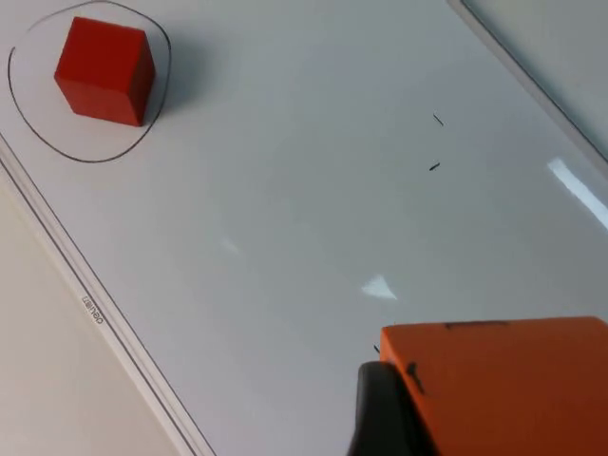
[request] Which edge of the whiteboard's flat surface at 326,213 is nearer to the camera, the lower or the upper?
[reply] The lower edge.
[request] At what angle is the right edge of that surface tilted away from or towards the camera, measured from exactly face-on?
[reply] 8° away from the camera.
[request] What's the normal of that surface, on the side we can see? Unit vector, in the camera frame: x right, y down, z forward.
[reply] (0.09, -0.33, -0.94)
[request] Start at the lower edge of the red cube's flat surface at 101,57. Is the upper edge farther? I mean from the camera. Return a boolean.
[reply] True
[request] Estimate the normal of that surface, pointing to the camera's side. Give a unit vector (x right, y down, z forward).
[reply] (0.10, -0.26, -0.96)
